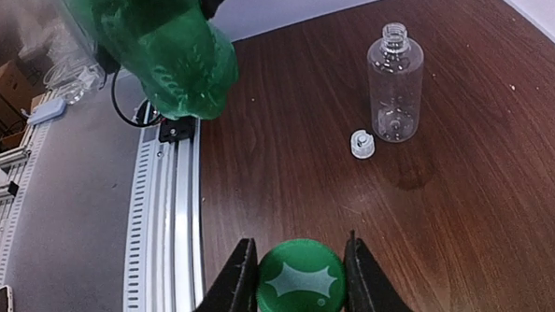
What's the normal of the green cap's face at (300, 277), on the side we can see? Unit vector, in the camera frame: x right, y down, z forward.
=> [-0.07, -0.46, -0.88]
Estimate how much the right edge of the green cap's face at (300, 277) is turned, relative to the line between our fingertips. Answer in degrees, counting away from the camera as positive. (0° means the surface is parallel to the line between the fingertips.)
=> 0
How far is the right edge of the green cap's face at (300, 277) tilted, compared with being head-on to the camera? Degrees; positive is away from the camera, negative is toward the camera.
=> 0
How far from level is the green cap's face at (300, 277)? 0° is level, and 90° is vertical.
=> 13 deg
